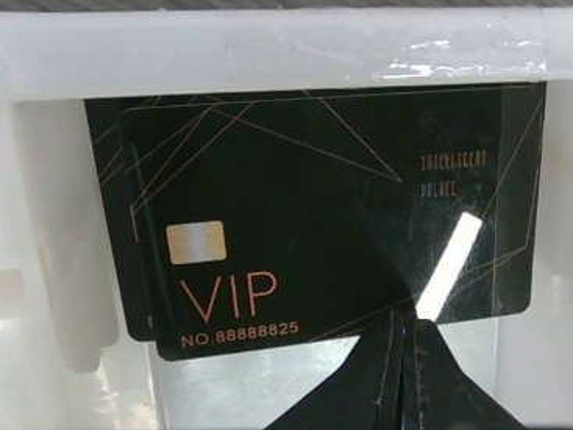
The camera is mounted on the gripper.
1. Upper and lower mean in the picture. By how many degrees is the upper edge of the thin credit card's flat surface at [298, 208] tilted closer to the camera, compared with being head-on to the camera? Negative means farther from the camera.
21
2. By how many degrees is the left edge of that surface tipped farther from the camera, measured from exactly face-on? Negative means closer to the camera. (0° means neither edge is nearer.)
-8
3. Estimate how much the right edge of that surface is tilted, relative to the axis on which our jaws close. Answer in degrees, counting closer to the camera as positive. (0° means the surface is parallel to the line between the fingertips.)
-16
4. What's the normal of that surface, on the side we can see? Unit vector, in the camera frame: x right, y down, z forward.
(0.11, 0.36, -0.93)
